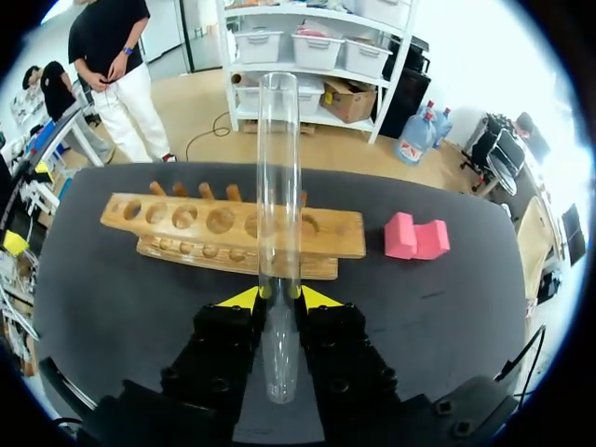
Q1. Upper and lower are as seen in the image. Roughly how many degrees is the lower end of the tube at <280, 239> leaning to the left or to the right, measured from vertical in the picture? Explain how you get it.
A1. Ends: lower <282, 403>; upper <280, 73>
Result: 0 deg

